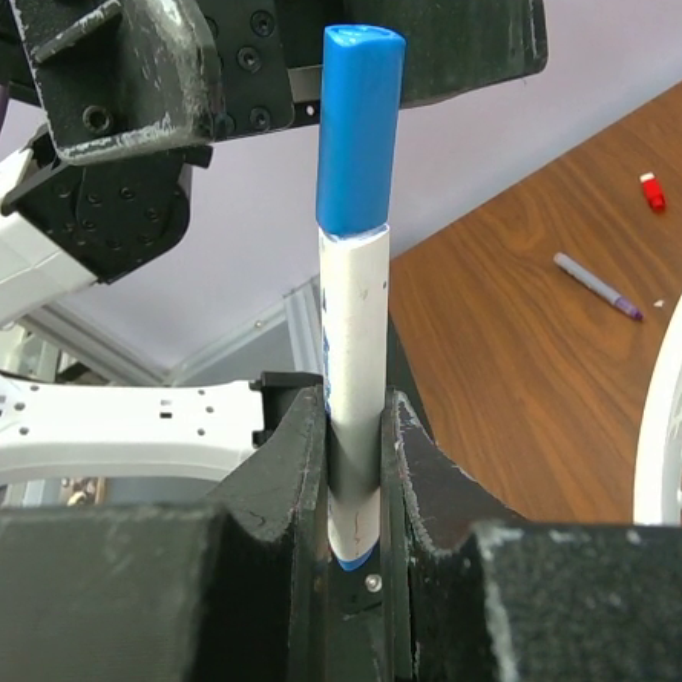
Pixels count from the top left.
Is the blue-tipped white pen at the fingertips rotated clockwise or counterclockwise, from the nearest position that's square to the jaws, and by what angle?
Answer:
0°.
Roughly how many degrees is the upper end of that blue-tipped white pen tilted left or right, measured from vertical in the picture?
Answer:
Left by 1°.
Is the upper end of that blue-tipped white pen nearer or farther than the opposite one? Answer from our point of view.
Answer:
Nearer.
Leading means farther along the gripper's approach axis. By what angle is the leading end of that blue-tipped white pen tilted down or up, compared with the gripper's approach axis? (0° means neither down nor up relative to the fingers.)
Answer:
Up by 73°.
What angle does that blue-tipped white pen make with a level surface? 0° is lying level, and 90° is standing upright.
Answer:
54°.
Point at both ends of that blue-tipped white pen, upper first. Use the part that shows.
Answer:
(350, 26) and (358, 569)
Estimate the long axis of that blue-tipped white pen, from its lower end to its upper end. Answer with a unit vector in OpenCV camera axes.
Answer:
[-0.02, -0.83, -0.56]
